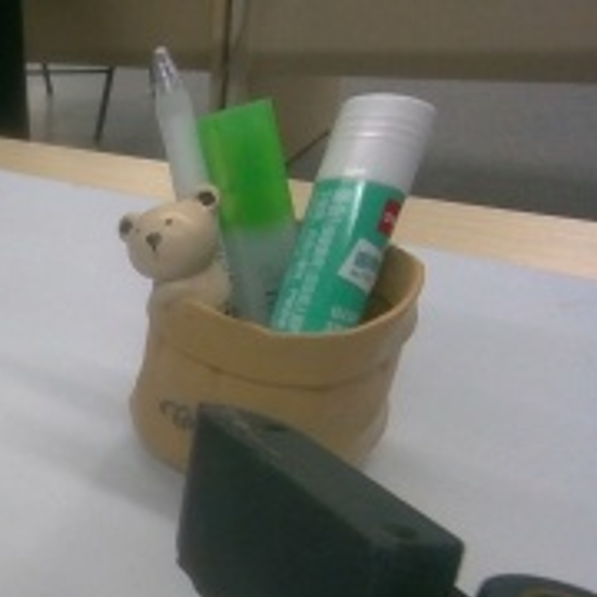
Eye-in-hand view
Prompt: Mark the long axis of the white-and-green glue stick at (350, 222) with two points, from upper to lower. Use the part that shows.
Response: (389, 93) and (315, 337)

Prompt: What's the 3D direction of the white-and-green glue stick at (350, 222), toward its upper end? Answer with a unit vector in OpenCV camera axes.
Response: (0.23, -0.96, 0.15)

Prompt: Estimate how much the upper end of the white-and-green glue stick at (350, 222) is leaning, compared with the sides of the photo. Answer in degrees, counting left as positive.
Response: -17

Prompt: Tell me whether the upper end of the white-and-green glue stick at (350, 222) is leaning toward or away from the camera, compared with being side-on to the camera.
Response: away

